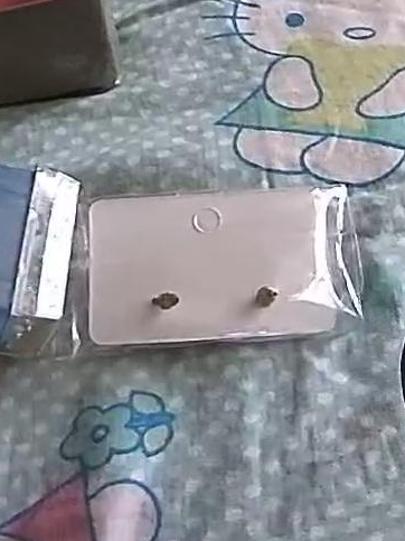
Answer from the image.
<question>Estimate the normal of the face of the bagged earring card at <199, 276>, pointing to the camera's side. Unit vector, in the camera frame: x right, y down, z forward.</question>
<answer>[-0.03, -0.18, -0.98]</answer>
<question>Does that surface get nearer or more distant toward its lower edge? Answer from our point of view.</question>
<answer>Nearer</answer>
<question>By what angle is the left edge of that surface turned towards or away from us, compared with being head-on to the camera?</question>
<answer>2 degrees away</answer>
